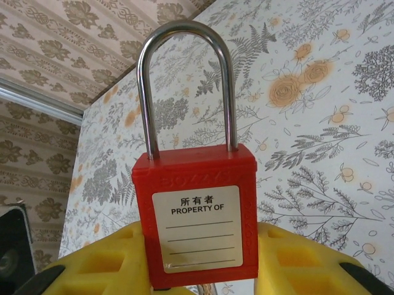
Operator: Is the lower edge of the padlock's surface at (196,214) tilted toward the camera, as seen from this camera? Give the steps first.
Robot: Normal (right, down, forward): [0.01, 0.27, -0.96]
Result: nope
